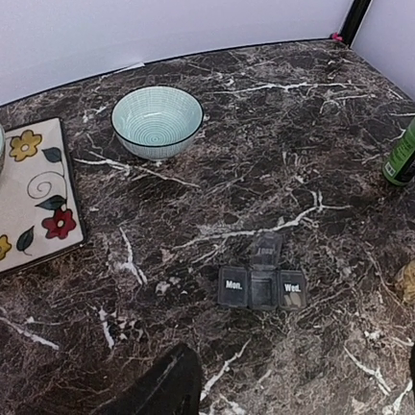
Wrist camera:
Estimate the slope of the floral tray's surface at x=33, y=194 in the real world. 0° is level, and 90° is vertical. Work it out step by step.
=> Normal (right, down, forward): (0.04, -0.55, -0.84)
Up: (0.06, -0.57, -0.82)
Result: 2°.
